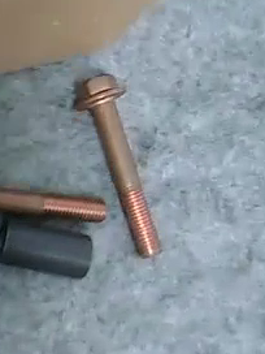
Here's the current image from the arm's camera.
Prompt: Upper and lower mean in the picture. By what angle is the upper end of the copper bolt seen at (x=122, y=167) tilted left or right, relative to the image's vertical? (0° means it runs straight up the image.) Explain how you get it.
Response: Ends: upper (x=93, y=78); lower (x=151, y=256)
Result: 18 degrees left.

